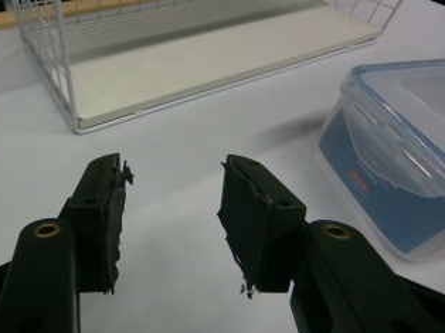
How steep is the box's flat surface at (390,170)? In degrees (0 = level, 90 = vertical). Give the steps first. Normal (right, down, forward): x=-0.90, y=0.20, z=-0.38
Up: x=0.23, y=-0.65, z=-0.72
Result: 86°
